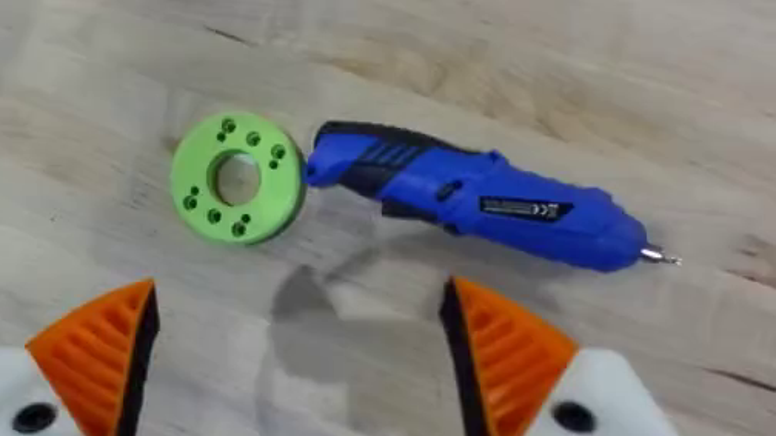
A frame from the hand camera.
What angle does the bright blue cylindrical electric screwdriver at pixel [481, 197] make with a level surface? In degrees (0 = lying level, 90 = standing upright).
4°
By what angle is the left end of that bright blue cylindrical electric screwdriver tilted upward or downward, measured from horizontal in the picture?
upward by 19°
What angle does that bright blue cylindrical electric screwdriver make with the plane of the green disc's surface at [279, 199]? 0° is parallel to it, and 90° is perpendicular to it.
4°
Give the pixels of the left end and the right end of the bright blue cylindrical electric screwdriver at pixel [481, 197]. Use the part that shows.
[314, 140] and [678, 264]
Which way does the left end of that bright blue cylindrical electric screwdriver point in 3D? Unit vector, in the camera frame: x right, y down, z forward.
(-0.94, -0.34, -0.06)
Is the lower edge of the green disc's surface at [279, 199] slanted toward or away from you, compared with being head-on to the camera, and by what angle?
toward me by 5°
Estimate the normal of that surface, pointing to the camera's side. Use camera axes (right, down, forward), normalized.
(0.01, -0.05, -1.00)
